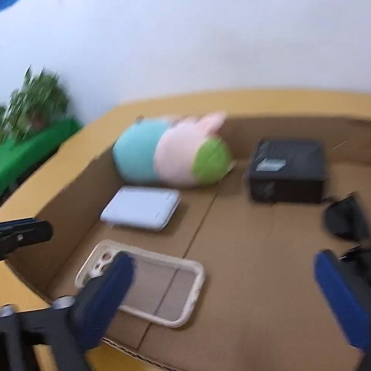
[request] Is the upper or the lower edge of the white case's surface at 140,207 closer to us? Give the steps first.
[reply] Normal (right, down, forward): x=-0.26, y=-0.73, z=-0.63
Result: Lower.
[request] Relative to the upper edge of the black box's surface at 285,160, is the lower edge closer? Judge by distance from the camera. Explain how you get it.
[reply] Normal (right, down, forward): x=-0.25, y=-0.78, z=-0.58
Result: Yes.
